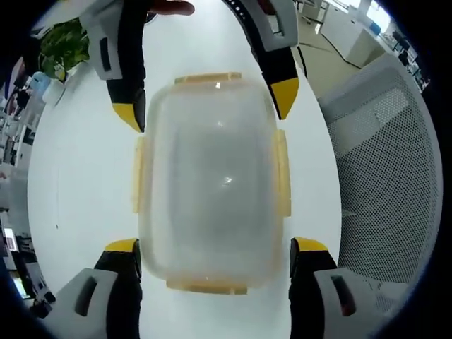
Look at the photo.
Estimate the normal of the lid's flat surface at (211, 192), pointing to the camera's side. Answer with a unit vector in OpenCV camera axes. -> [-0.04, -0.19, -0.98]
